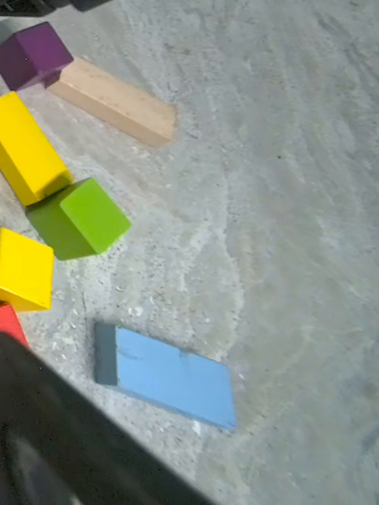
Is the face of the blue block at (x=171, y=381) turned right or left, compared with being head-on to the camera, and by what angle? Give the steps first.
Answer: Normal (right, down, forward): (0.70, -0.20, -0.69)
Result: Right by 43°.
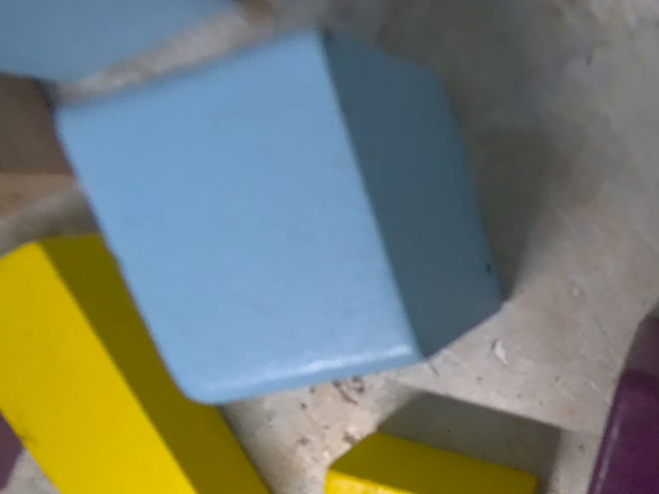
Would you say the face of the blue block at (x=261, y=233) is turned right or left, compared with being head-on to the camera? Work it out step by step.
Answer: Normal (right, down, forward): (-0.52, 0.11, -0.85)
Result: Left.
